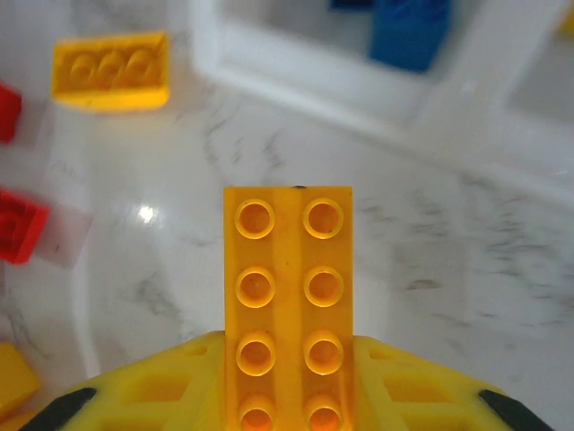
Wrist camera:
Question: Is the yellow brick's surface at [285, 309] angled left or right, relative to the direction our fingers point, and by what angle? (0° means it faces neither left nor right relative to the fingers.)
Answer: 2 deg right

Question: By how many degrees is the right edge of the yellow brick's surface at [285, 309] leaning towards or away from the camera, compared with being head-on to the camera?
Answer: 1 deg away from the camera

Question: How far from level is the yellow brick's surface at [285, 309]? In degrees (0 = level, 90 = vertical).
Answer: 10 deg

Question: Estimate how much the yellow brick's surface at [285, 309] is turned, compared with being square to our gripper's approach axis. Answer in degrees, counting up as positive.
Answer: 24

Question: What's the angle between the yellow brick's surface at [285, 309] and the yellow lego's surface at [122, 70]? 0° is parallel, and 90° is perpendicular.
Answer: 11 deg

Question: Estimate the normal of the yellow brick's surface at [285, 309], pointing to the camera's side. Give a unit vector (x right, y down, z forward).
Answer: [0.03, 0.00, -1.00]

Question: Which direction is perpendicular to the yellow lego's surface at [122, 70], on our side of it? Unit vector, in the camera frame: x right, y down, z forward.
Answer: [-0.14, -0.11, -0.98]

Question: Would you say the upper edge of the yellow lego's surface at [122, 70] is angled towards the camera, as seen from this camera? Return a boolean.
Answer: false

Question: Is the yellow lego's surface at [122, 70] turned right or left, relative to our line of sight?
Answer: left

